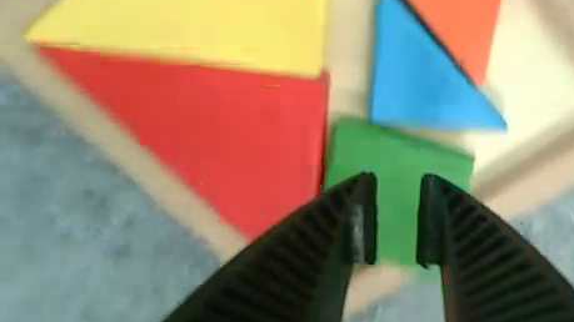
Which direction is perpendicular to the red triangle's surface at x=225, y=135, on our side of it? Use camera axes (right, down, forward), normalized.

(-0.21, 0.53, -0.82)

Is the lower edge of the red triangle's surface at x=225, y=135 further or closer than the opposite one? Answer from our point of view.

further

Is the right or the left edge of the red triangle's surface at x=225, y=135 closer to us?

right

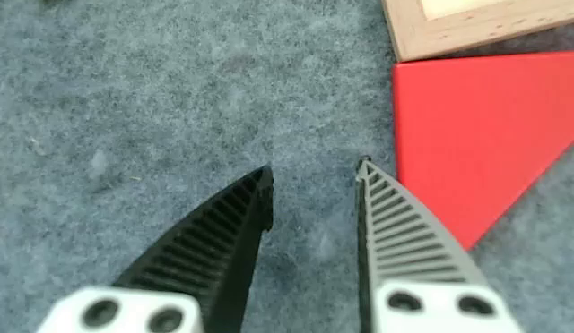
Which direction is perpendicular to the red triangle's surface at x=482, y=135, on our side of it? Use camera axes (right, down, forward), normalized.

(-0.17, 0.08, -0.98)

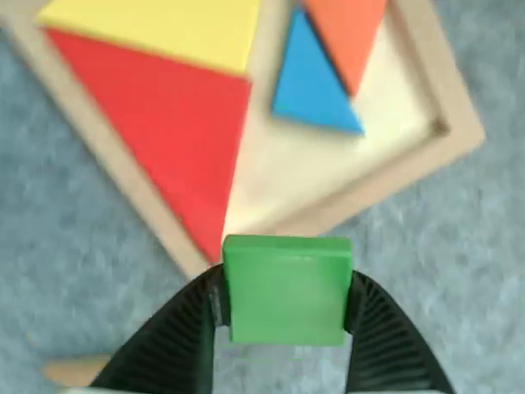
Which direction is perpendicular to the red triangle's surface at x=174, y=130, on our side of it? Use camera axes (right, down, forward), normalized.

(-0.04, 0.29, -0.96)

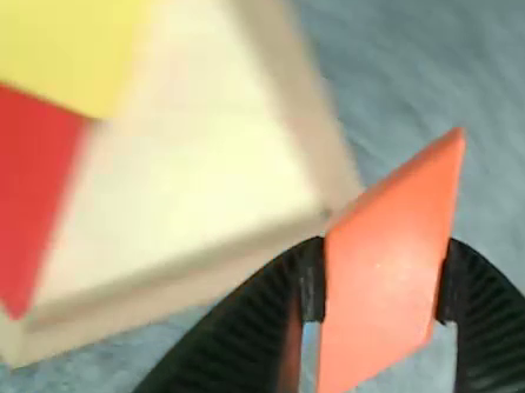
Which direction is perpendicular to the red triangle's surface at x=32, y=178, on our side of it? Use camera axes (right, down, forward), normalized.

(-0.10, 0.34, -0.93)

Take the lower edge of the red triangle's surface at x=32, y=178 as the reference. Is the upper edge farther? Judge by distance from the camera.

no

